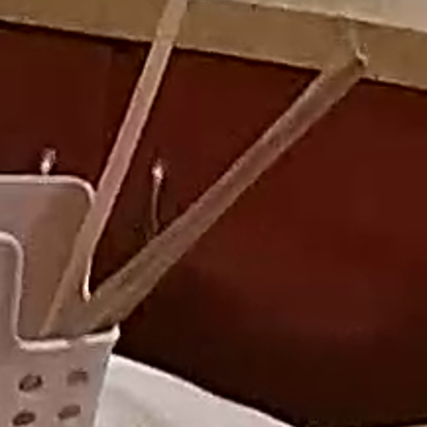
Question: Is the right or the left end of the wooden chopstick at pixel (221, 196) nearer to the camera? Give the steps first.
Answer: Ends: left (77, 335); right (360, 53)
Axis, right to left (right, down, forward): (-0.71, 0.68, 0.21)
Result: right

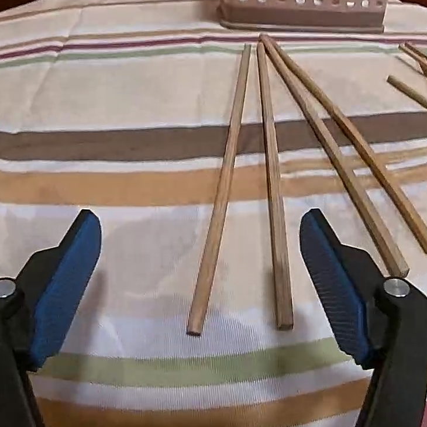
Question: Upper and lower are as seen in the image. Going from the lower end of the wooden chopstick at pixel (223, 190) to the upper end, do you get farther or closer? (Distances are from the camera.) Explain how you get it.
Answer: Ends: upper (248, 44); lower (194, 335)
Axis, lower to upper (right, down, forward): (0.16, -0.79, 0.59)
Result: farther

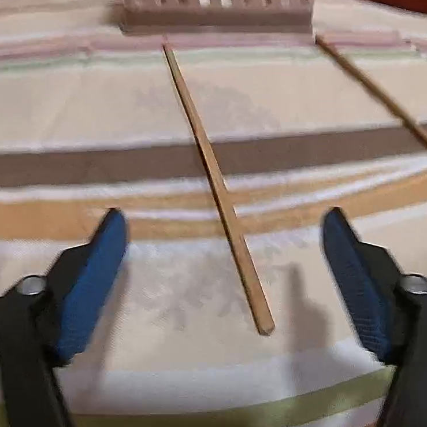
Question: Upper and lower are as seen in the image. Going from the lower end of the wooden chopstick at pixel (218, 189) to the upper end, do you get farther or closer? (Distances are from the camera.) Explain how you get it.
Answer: Ends: upper (167, 43); lower (272, 333)
Axis, lower to upper (right, down, forward): (-0.26, -0.79, 0.56)
Result: farther

